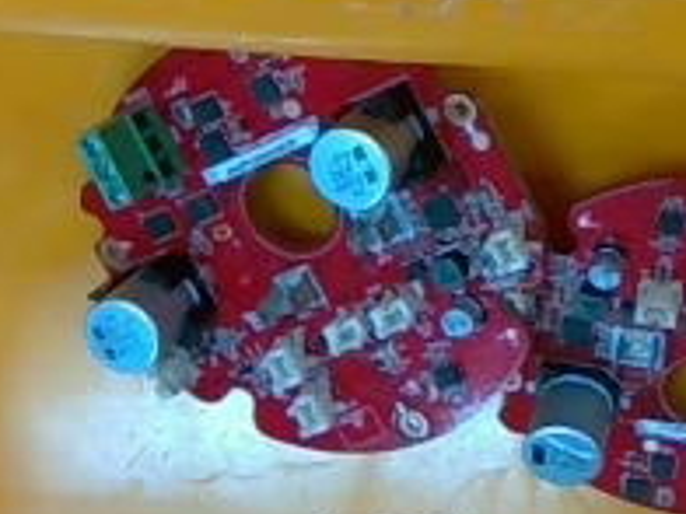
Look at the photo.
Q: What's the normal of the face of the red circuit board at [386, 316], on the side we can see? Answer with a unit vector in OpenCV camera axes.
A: (-0.33, 0.58, -0.74)
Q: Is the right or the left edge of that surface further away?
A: left
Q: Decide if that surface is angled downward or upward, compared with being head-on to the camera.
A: down
